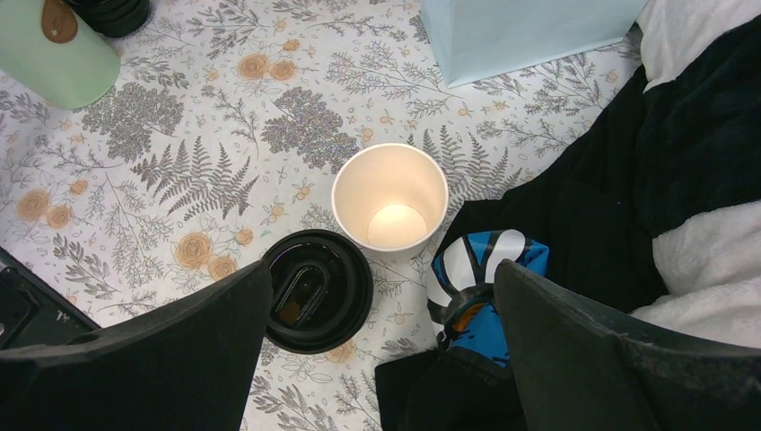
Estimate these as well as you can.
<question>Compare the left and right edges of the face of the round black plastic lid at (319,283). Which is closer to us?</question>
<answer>right</answer>
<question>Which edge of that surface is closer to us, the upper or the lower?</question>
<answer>lower</answer>
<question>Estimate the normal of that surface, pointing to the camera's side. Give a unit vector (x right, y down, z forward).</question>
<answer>x=-0.09, y=-0.38, z=-0.92</answer>
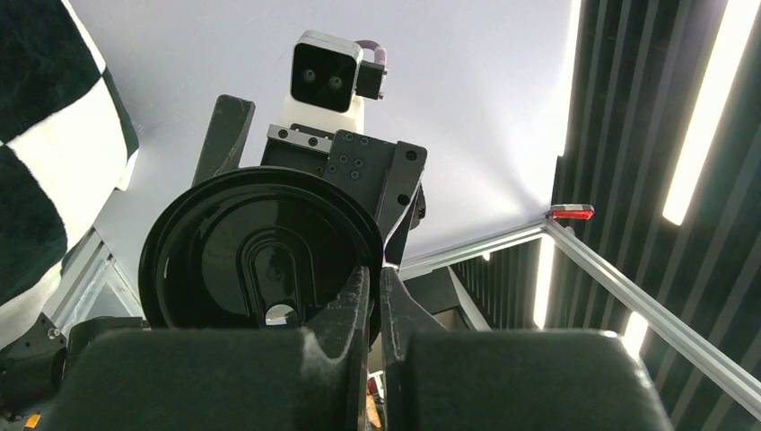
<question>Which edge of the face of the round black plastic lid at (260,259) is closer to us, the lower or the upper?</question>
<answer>upper</answer>
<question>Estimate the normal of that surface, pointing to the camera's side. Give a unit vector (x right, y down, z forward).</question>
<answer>x=0.08, y=0.21, z=-0.97</answer>
